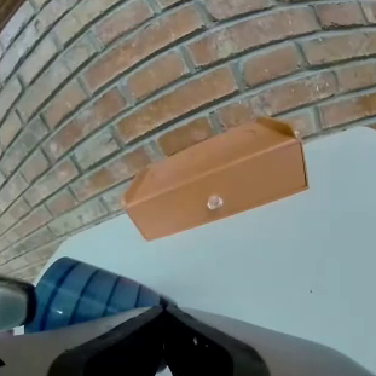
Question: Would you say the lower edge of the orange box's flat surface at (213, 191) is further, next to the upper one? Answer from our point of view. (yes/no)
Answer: yes

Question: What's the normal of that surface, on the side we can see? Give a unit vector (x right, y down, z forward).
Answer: x=-0.05, y=0.41, z=-0.91

